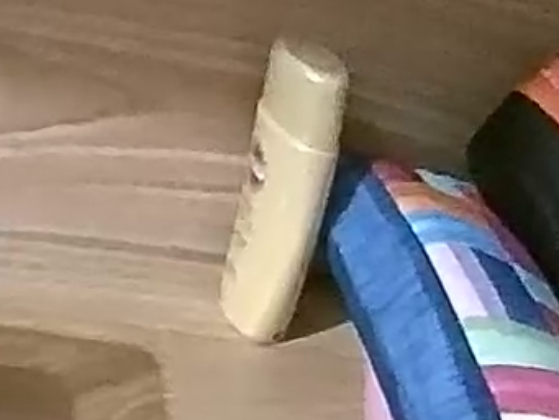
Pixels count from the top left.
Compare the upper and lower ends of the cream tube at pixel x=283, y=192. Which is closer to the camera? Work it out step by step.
Ends: lower x=246, y=339; upper x=311, y=44
Axis, upper to lower (right, down, forward): [-0.25, 0.87, 0.43]
Result: upper
